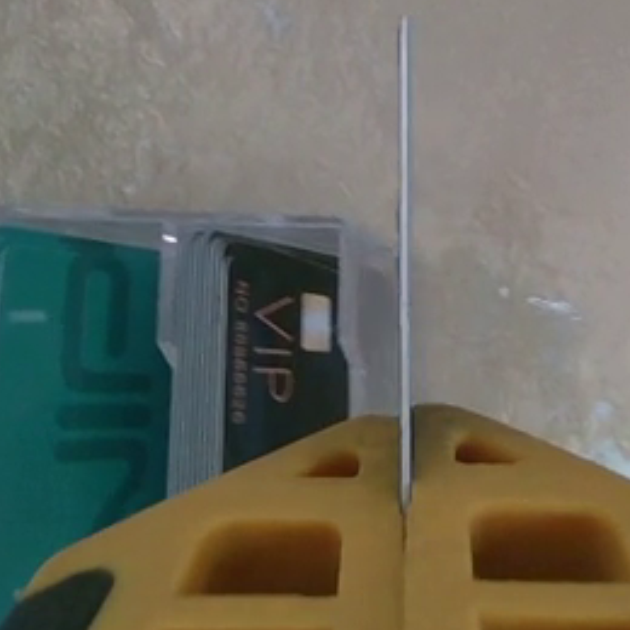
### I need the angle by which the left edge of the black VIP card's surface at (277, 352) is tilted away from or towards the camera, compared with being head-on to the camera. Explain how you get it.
Normal (right, down, forward): (0.72, -0.06, -0.69)
Result: 44° towards the camera.

